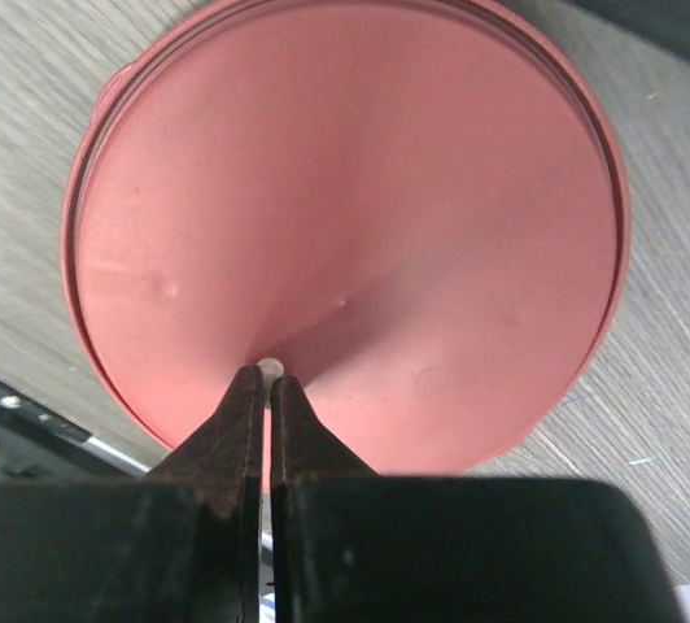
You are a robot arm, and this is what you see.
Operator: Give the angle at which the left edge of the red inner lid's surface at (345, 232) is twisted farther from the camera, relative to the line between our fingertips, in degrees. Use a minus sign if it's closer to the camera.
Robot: 2
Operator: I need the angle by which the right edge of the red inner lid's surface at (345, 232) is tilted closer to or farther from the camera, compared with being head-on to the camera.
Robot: 4 degrees farther
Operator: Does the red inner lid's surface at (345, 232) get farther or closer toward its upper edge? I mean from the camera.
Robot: Closer
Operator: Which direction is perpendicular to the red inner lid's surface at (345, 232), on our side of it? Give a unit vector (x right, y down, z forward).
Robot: (0.07, 0.44, -0.90)
